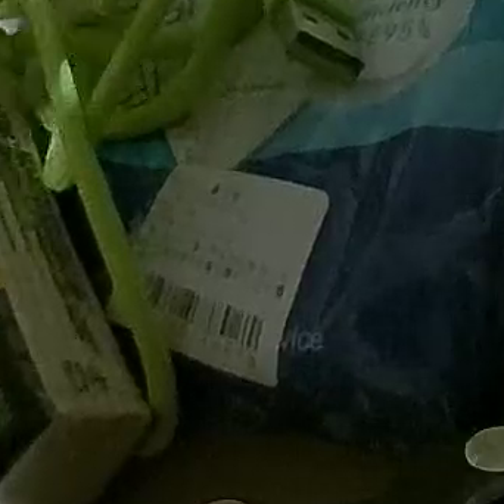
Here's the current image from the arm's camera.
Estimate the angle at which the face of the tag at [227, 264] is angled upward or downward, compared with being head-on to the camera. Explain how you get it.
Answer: Normal (right, down, forward): x=-0.56, y=-0.29, z=-0.77
Result: 20° upward
